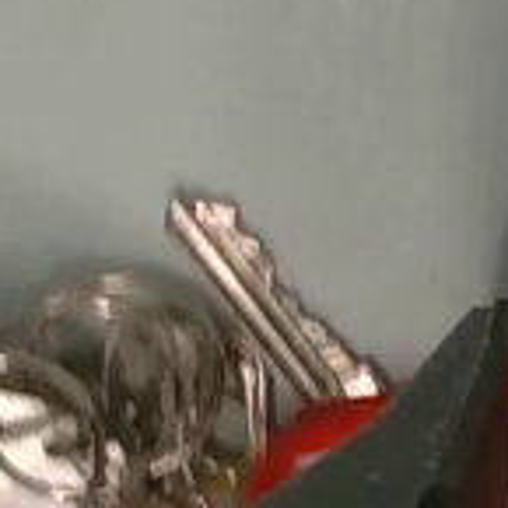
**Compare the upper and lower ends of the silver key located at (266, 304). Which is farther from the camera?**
the lower end

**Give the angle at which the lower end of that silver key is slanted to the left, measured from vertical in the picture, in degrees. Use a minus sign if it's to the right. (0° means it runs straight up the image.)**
-39

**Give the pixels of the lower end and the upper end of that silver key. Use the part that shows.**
(355, 414) and (177, 191)

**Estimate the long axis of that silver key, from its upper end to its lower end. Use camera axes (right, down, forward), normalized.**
x=0.60, y=0.77, z=0.23

